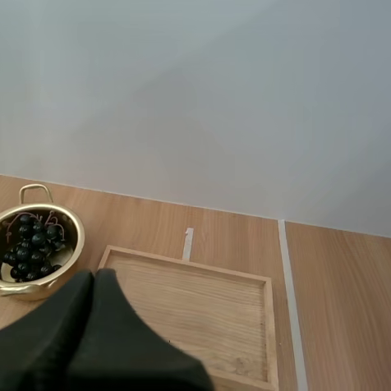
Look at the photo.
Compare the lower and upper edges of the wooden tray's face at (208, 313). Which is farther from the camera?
Upper
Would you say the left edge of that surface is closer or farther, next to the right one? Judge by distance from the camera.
Closer
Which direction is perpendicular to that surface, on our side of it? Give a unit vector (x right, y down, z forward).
[0.11, -0.73, -0.67]
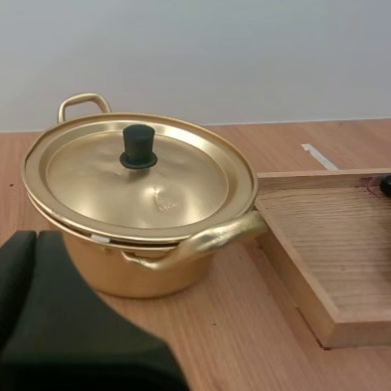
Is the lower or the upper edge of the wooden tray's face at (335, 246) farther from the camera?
Upper
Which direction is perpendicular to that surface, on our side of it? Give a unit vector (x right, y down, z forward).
[0.14, -0.80, -0.58]
